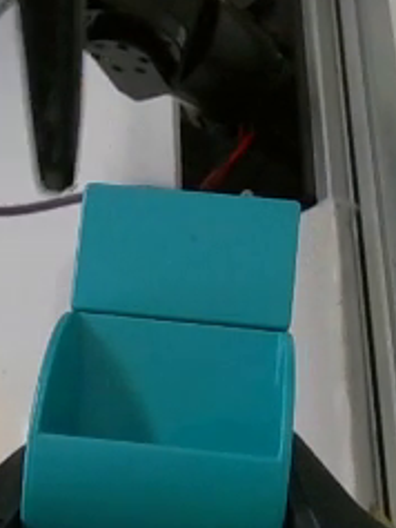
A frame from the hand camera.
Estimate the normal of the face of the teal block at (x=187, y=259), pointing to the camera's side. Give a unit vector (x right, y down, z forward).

[-0.01, -0.30, -0.95]

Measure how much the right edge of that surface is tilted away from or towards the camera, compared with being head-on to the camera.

towards by 1°

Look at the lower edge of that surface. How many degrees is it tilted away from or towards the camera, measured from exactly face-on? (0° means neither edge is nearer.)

towards by 18°

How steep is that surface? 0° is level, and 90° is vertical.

47°

